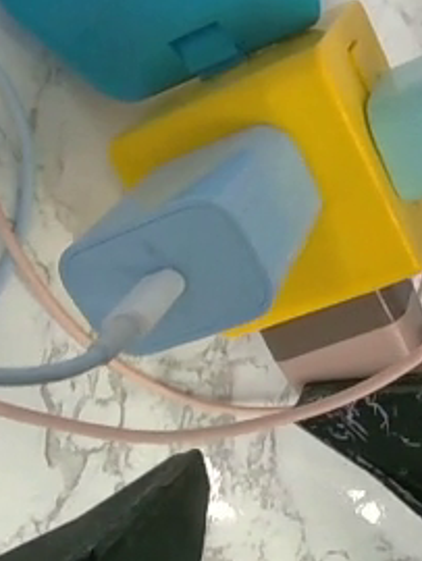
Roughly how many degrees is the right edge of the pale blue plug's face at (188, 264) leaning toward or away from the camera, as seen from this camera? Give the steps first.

Normal (right, down, forward): x=-0.26, y=0.40, z=-0.88
Result: Toward by 18°.

